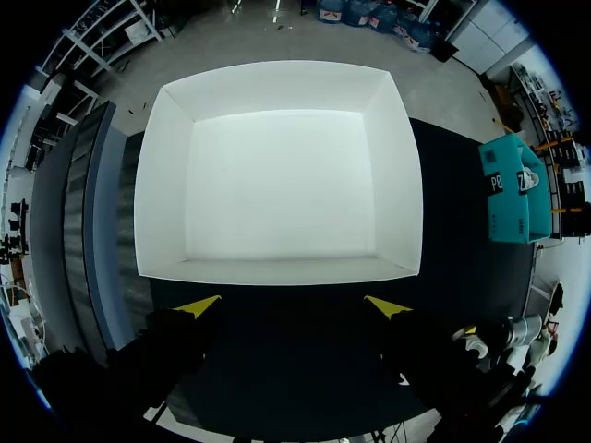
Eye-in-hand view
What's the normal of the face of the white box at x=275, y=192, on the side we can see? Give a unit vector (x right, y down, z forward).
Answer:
[0.02, -0.02, -1.00]
